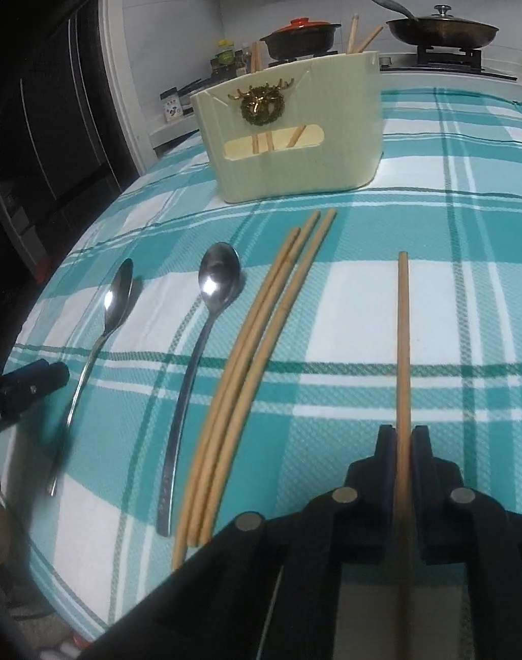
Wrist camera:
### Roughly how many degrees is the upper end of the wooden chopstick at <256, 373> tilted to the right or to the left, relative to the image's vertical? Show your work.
Ends: upper <336, 210>; lower <204, 545>
Result: to the right by 22°

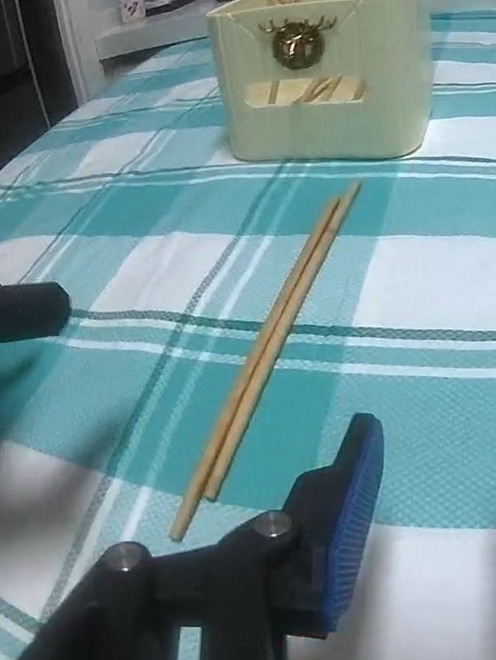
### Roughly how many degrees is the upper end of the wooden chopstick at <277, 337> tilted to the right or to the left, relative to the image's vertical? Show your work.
Ends: upper <358, 180>; lower <209, 498>
Result: to the right by 25°

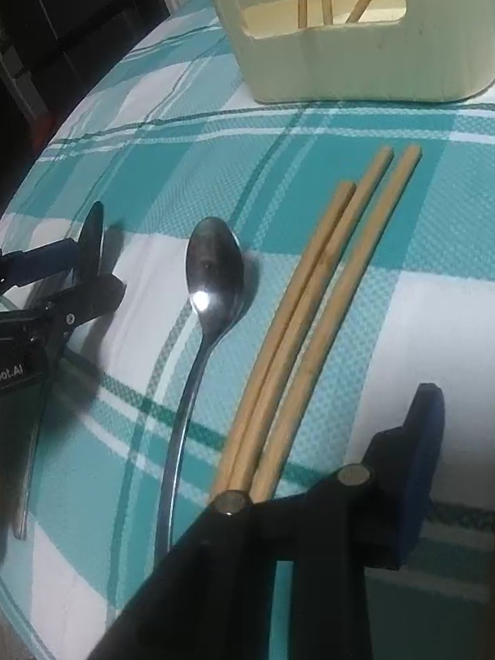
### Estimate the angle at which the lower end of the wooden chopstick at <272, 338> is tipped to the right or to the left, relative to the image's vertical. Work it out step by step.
Ends: lower <215, 501>; upper <350, 182>
Result: to the left by 23°

